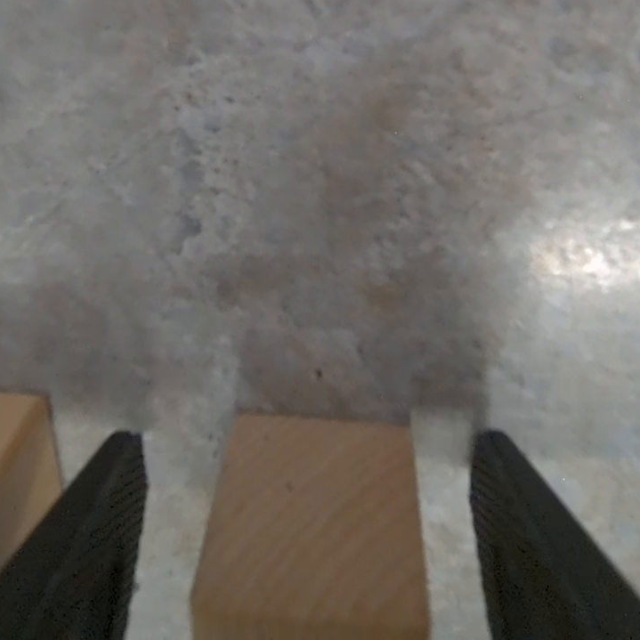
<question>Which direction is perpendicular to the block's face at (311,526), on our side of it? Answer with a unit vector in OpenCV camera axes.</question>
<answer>[0.02, -0.80, -0.60]</answer>
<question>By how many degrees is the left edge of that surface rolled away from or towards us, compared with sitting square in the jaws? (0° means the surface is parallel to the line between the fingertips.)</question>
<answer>1 deg towards.</answer>
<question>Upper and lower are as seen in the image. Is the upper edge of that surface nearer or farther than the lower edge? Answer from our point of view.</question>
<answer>Farther.</answer>
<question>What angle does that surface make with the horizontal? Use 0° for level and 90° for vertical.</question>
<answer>90 deg.</answer>
